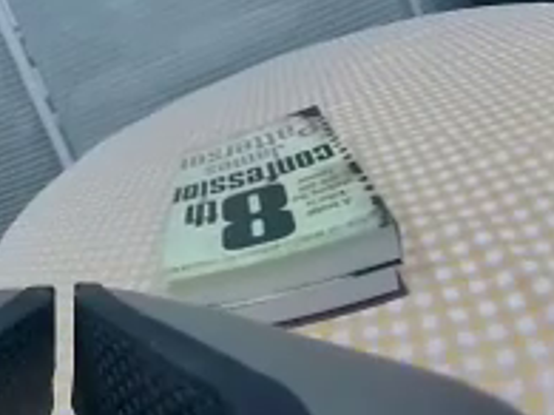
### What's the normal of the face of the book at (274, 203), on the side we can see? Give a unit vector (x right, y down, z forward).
(-0.26, -0.82, -0.52)

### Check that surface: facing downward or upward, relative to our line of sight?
up

